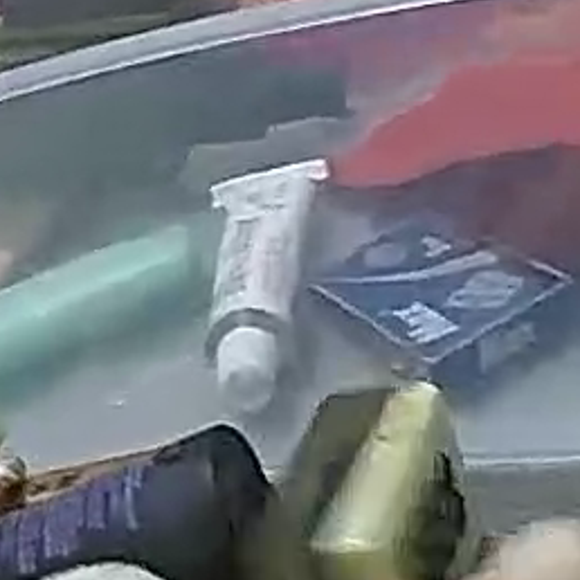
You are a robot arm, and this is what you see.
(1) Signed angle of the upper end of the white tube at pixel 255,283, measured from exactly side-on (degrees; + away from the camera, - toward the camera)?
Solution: -40
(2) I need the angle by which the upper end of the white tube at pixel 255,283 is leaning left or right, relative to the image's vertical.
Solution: right by 7°
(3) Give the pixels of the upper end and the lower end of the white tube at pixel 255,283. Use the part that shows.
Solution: 272,154 and 240,412
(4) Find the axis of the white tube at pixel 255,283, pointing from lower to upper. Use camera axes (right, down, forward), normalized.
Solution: (0.10, -0.77, -0.63)
